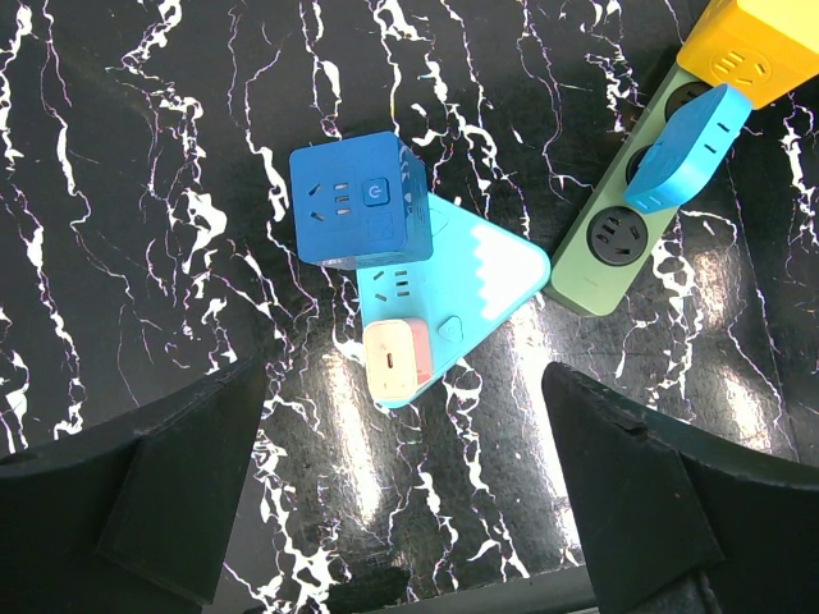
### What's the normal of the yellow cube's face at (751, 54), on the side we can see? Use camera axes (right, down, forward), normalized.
x=-0.54, y=0.84, z=0.02

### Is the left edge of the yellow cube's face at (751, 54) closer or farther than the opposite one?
farther

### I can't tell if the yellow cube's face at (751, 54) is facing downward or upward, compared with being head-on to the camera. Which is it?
down

